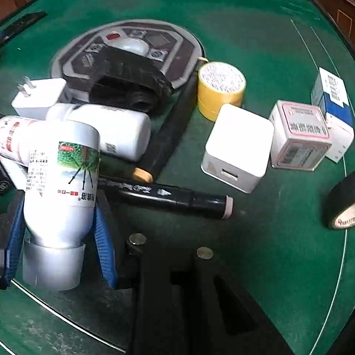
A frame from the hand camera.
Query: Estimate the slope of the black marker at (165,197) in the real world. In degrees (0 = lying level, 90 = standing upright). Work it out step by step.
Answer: Ends: right (232,210); left (97,181)
Axis, left to right (right, down, forward): (0.98, 0.20, 0.05)
Up: (0.08, -0.47, -0.88)
Result: 3°
